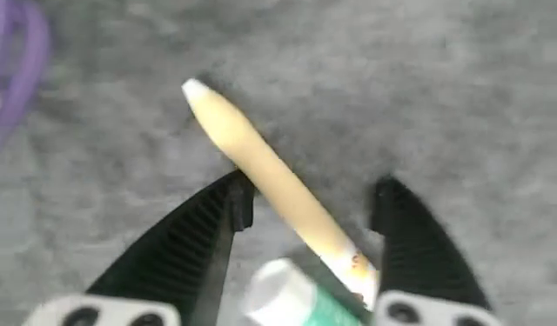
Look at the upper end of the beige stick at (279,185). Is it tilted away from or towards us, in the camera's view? towards us
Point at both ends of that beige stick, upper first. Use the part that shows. (187,80) and (379,300)
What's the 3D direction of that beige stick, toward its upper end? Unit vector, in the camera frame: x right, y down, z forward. (-0.62, -0.72, -0.33)
